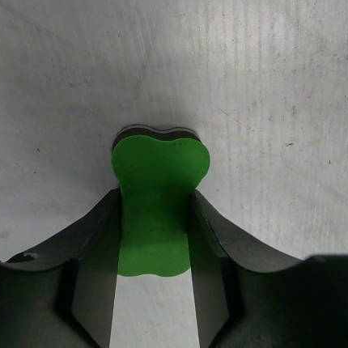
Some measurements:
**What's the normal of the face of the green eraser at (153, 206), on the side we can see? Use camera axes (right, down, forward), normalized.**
(0.10, 0.43, -0.90)

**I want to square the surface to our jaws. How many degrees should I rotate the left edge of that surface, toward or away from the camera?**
turn it away from the camera by 3°

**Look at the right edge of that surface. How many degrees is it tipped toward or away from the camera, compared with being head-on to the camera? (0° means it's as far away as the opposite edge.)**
away from the camera by 2°

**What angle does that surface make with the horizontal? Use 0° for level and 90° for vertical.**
3°

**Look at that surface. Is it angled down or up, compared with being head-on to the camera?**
down

